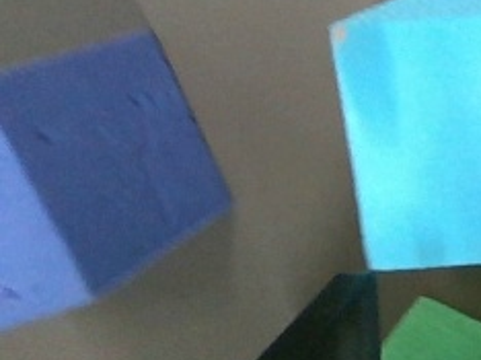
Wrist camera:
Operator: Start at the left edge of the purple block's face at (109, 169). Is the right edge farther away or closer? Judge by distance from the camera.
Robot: Farther away
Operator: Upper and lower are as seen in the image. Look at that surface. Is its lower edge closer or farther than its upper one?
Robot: Closer
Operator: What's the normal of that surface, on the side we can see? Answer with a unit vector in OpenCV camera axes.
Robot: [0.74, -0.26, -0.62]
